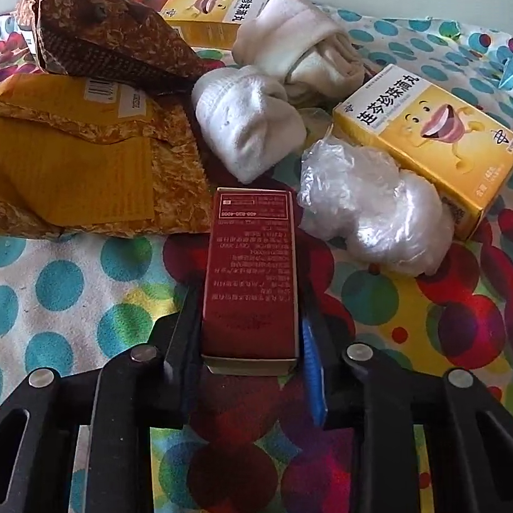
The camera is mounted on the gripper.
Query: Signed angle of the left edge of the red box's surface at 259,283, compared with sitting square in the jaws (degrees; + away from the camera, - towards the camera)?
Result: 2
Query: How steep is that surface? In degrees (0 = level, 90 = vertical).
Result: 2 degrees
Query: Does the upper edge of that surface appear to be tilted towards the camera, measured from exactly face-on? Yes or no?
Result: No
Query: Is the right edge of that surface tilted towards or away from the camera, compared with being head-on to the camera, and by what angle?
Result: 0 degrees
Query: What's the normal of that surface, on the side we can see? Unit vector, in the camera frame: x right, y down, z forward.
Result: [-0.02, -0.48, -0.87]
